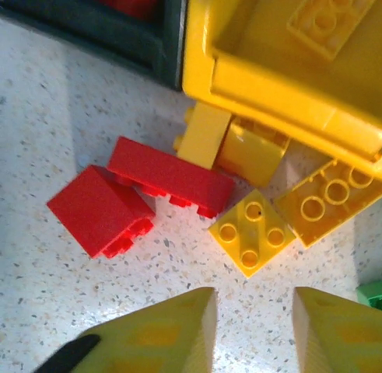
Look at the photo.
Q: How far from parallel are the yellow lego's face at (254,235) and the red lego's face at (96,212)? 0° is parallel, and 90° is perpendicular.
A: 5°
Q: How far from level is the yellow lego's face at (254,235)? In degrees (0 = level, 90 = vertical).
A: 6°
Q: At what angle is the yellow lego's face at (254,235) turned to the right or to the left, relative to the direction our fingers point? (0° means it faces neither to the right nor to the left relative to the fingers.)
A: 1° to the right
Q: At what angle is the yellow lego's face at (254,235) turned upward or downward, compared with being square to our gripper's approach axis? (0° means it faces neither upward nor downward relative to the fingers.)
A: 33° upward
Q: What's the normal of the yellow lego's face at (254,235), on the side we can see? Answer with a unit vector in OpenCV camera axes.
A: (-0.18, -0.14, -0.97)
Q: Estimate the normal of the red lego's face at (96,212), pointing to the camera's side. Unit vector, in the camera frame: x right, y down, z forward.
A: (-0.19, -0.05, -0.98)
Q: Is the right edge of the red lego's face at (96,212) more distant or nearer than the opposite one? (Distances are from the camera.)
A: Nearer
